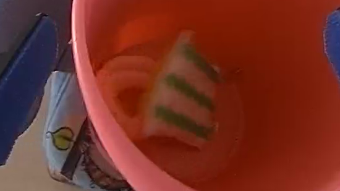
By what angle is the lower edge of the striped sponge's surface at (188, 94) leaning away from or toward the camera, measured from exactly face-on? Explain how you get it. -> Normal (right, down, forward): [0.79, -0.04, -0.62]
Result: toward by 5 degrees
